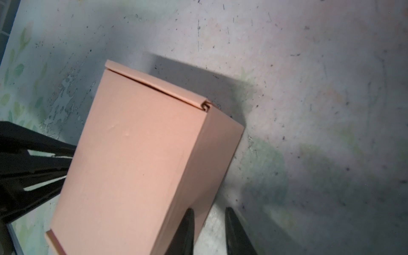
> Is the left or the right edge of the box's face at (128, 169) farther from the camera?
the left edge
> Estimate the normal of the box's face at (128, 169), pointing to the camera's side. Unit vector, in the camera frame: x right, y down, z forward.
x=-0.43, y=-0.14, z=-0.89
